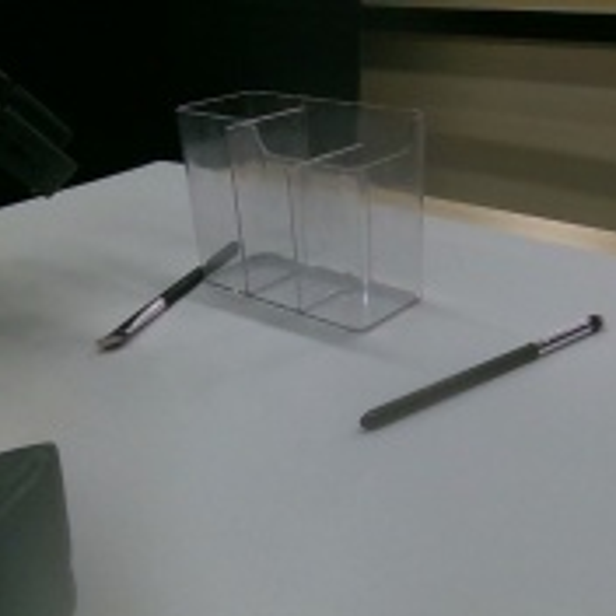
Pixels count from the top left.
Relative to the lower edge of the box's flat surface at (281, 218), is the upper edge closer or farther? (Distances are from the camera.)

Closer.

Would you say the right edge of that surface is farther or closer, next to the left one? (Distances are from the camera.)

Closer.

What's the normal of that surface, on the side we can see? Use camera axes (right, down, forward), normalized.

x=-0.67, y=0.35, z=-0.66

